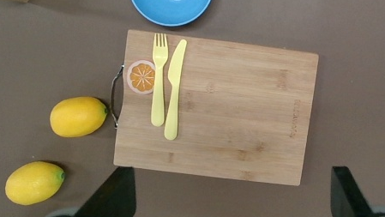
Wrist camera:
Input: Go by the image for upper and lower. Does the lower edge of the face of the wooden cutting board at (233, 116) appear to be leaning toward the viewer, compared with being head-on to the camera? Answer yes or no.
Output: No
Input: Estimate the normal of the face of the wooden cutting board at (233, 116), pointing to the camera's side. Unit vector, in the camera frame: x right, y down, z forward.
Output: [-0.14, 0.24, -0.96]
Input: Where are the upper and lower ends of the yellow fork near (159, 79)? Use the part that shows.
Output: (161, 33) and (157, 125)
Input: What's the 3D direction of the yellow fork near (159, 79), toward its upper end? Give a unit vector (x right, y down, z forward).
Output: [0.03, -0.97, -0.24]
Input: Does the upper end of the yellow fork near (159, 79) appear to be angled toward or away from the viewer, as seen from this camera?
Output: Toward the viewer
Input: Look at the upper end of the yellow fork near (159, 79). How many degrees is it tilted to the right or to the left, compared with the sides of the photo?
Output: 2° to the right
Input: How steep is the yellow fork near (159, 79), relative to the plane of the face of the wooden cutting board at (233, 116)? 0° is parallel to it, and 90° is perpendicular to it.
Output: 0°
